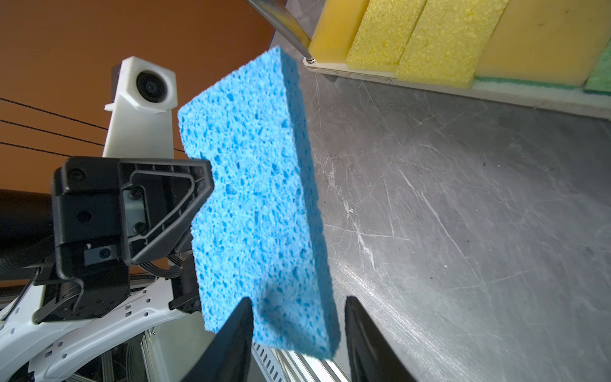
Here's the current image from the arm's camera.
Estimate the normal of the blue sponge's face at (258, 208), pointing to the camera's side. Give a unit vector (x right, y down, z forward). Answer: (-0.47, 0.09, -0.88)
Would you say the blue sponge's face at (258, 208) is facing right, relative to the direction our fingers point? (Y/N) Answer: N
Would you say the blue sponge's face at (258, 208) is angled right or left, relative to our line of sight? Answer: left
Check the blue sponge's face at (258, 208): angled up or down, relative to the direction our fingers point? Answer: up
